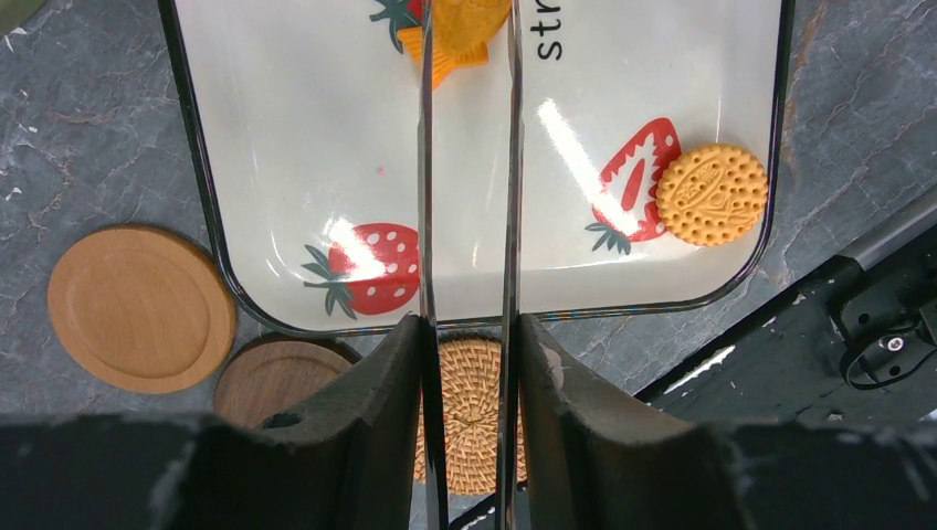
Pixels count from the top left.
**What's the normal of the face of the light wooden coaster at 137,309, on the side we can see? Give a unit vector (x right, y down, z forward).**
(0.02, 0.26, -0.97)

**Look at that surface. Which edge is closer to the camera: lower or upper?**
Upper.

